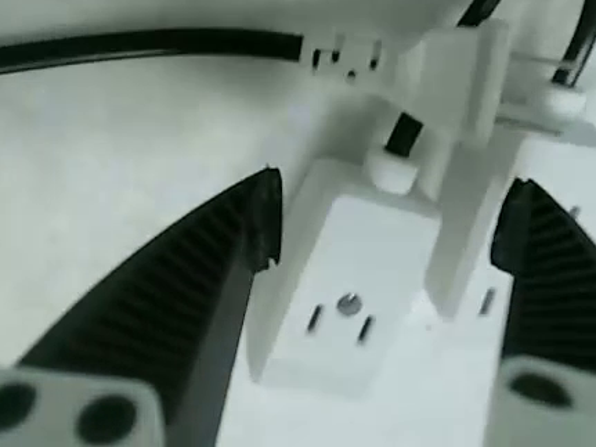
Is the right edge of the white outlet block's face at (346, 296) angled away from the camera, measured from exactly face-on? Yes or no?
yes
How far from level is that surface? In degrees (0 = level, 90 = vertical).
2°
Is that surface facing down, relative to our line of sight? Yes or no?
yes
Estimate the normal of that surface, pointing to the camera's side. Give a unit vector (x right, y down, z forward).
[0.23, 0.47, -0.85]
